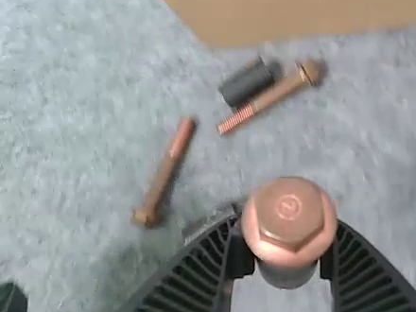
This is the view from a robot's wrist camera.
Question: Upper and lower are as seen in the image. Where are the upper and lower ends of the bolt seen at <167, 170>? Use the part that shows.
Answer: <191, 117> and <141, 225>

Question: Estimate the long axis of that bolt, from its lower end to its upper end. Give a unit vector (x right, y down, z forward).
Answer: x=0.38, y=-0.90, z=0.23

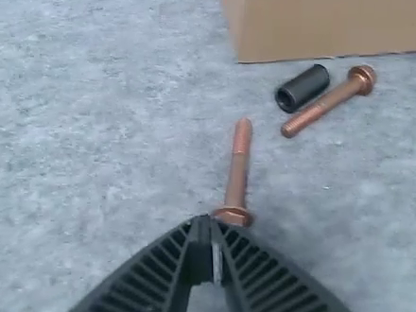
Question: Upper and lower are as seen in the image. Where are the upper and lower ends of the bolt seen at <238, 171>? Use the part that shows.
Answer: <245, 118> and <232, 225>

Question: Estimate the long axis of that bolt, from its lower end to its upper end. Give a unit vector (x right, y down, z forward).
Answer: x=0.14, y=-0.73, z=0.67

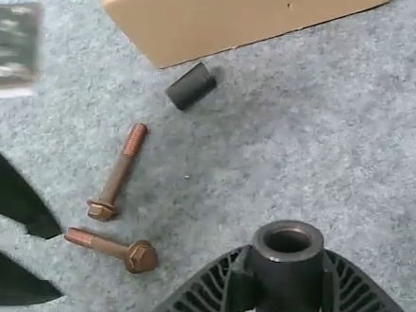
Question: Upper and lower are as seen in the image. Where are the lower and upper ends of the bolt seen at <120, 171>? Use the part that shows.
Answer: <97, 219> and <143, 124>

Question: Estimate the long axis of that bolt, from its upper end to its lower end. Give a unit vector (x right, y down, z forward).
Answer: x=-0.31, y=0.83, z=-0.46

